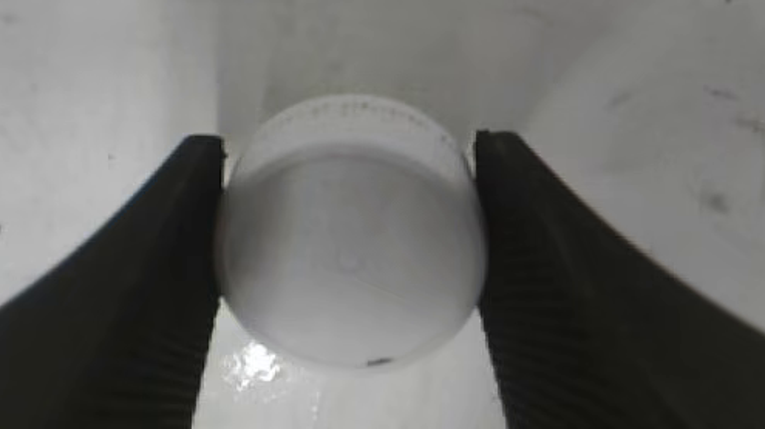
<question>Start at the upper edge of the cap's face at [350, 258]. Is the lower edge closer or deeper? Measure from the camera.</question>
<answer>Deeper</answer>
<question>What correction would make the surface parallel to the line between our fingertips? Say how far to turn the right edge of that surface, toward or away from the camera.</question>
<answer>Turn it away from the camera by 3 degrees</answer>
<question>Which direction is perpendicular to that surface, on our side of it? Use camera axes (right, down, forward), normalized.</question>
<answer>[0.01, 0.48, -0.88]</answer>
